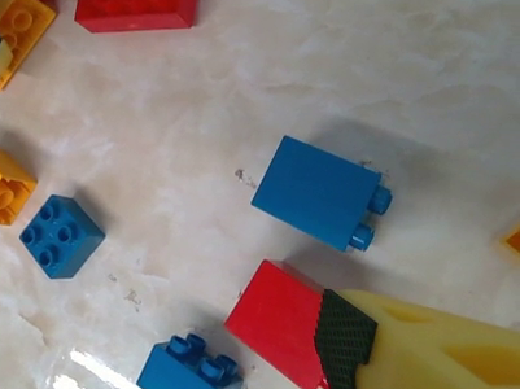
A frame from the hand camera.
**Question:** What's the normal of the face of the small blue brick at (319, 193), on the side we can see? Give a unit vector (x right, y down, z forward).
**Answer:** [-0.24, -0.11, -0.96]

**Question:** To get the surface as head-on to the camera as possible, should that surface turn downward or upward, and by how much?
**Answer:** turn it 6 degrees downward

